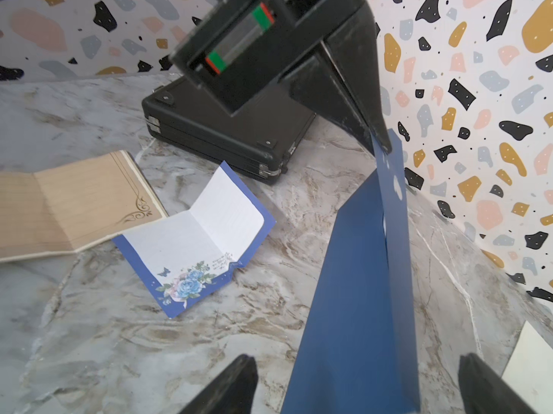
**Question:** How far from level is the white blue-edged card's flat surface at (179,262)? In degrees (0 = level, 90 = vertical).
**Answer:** 6°.

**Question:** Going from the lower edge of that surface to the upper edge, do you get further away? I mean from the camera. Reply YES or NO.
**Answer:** YES

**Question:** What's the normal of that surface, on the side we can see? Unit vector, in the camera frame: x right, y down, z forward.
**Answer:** [0.16, -0.72, -0.68]

